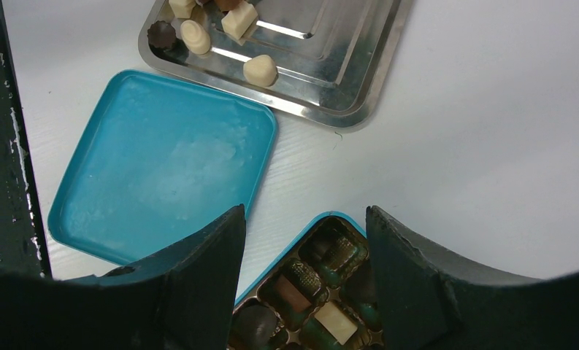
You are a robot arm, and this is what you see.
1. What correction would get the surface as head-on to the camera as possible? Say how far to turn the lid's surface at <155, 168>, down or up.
Turn it 13 deg down
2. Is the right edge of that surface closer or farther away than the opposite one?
Closer
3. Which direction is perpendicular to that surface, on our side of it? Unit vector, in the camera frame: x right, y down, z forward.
x=-0.12, y=-0.19, z=-0.98
